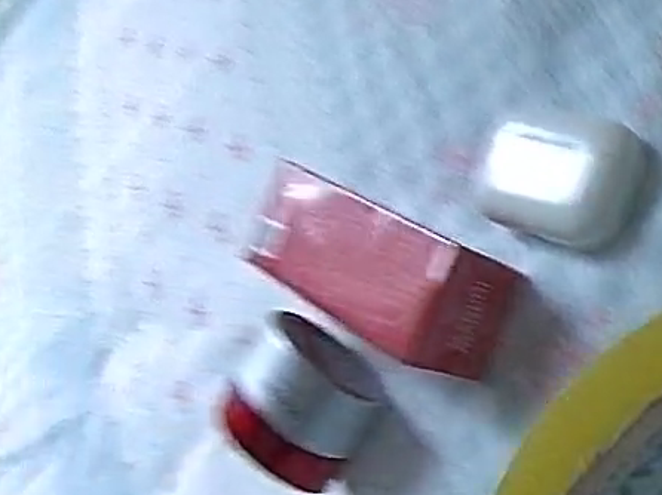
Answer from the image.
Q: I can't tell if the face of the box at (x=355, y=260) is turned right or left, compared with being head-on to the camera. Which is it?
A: Left
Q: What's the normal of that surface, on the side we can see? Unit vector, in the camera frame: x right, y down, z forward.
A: [-0.66, -0.25, -0.71]
